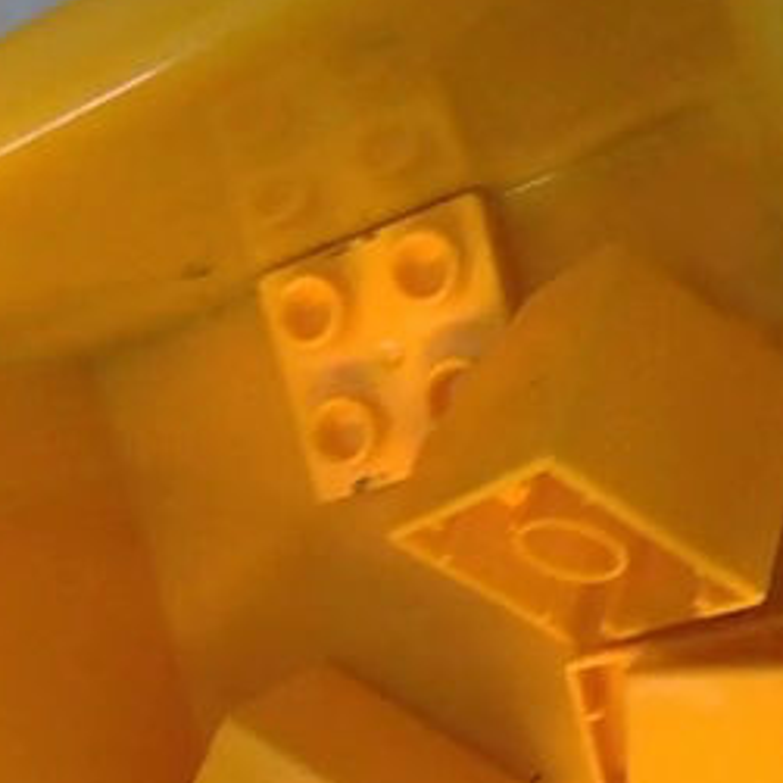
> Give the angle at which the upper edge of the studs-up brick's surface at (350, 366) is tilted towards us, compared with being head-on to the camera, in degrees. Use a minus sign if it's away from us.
0
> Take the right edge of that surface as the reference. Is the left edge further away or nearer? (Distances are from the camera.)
Further away
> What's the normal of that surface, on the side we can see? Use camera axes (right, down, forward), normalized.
[-0.24, 0.02, -0.97]
